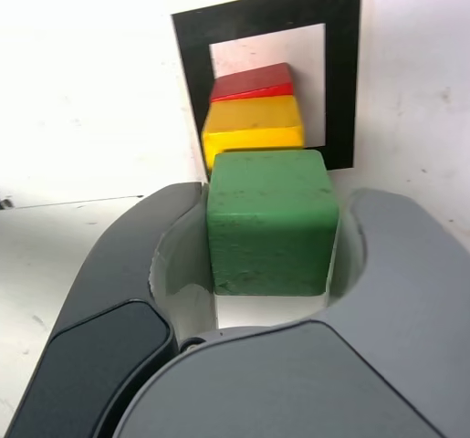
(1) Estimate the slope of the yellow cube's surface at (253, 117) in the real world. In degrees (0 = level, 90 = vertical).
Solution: 89 deg.
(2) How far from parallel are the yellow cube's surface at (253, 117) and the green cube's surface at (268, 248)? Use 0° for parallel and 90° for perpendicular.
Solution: 85 deg.
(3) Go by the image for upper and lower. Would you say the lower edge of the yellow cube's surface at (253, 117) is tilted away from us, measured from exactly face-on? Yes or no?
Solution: No.
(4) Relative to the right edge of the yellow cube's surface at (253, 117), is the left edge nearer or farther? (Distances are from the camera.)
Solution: Farther.
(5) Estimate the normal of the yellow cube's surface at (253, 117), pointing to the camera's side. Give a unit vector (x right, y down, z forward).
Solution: x=-0.08, y=-0.79, z=-0.60
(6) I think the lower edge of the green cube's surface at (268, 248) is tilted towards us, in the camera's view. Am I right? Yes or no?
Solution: No.
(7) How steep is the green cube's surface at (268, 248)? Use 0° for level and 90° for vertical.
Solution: 5 deg.
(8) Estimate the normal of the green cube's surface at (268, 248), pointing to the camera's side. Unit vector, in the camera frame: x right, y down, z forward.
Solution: x=-0.01, y=0.53, z=-0.85
